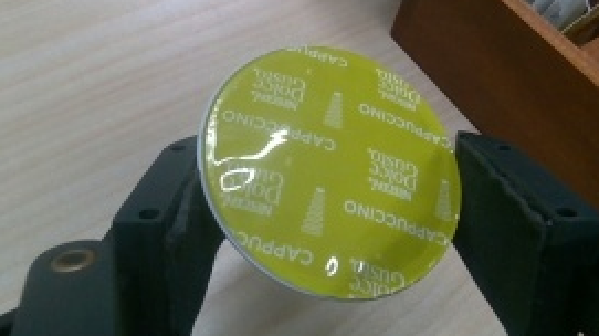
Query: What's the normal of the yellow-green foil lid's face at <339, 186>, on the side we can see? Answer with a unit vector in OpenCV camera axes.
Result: x=0.30, y=-0.34, z=-0.89
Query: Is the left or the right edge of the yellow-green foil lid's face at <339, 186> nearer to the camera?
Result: Left
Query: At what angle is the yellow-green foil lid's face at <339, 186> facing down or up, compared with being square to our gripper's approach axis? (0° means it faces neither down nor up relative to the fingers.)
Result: Up by 42°
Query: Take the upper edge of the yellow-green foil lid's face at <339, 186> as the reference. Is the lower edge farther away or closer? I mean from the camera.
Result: Closer
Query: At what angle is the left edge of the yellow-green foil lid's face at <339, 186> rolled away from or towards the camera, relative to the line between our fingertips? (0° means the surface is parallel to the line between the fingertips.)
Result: Towards by 16°
